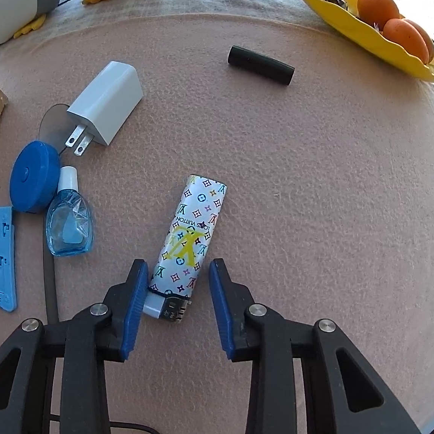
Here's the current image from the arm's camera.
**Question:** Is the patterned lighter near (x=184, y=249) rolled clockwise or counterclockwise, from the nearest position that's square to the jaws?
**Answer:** clockwise

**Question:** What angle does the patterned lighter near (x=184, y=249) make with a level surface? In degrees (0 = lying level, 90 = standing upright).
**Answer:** 4 degrees

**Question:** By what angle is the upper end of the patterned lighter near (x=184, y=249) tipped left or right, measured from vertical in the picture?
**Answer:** right by 19 degrees

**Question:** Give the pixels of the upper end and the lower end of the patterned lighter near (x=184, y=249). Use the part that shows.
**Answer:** (x=208, y=178) and (x=160, y=319)

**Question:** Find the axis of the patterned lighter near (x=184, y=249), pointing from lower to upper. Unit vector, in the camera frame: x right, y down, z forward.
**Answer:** [0.28, -0.92, 0.28]

